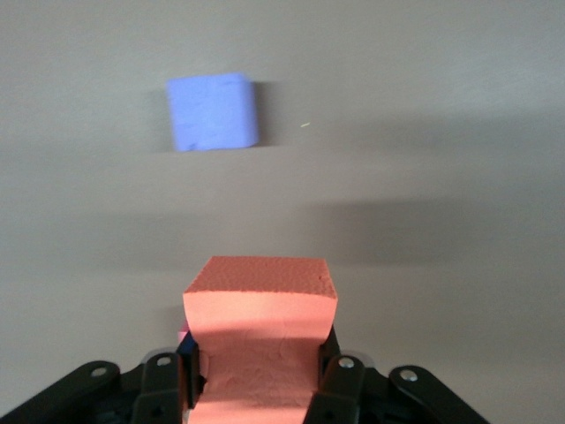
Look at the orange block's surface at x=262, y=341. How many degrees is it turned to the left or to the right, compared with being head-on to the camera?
4° left

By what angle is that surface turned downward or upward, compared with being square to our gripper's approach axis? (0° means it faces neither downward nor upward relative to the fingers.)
4° down

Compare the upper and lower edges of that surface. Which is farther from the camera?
lower

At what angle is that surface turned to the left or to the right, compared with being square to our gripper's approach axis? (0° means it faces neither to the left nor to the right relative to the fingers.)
0°

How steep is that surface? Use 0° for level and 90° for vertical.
7°

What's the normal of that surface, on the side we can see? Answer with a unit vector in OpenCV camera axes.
(-0.02, 0.15, -0.99)

